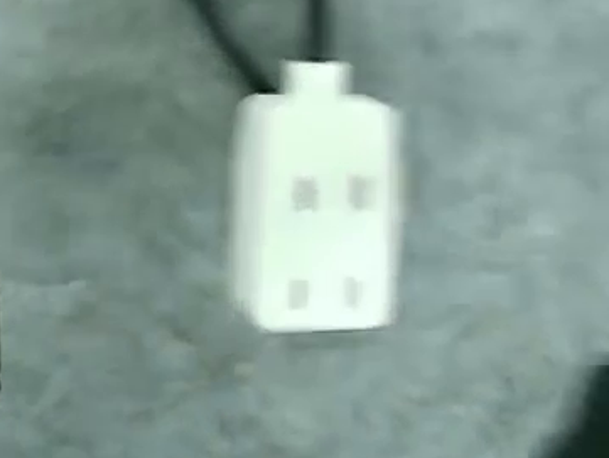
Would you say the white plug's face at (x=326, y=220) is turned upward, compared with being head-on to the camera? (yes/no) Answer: No.
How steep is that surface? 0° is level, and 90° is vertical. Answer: 5°.
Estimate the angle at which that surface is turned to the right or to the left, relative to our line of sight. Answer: 24° to the right.
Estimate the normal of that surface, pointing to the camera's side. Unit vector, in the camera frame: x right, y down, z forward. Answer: [0.38, 0.15, -0.91]
